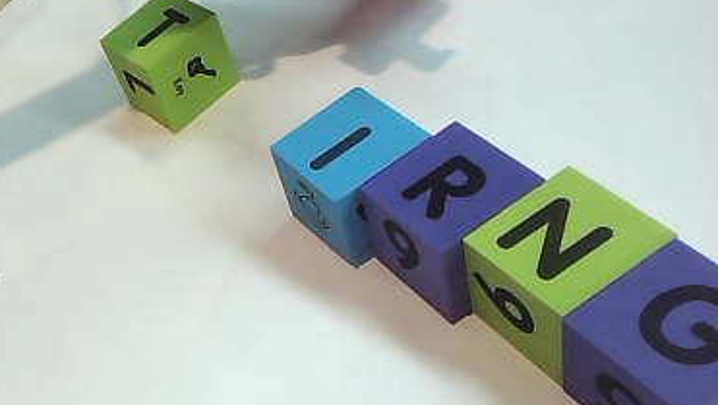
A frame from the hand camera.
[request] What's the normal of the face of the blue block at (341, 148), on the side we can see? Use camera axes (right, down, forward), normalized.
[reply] x=-0.17, y=-0.63, z=-0.76
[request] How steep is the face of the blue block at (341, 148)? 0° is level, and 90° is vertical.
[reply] 1 deg
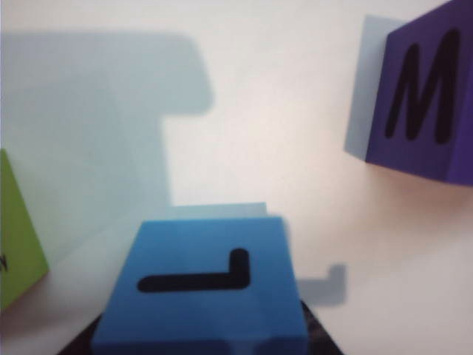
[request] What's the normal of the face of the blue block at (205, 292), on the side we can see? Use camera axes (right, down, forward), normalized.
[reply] x=-0.02, y=-0.91, z=-0.42
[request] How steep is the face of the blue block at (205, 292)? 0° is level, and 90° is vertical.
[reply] 75 deg
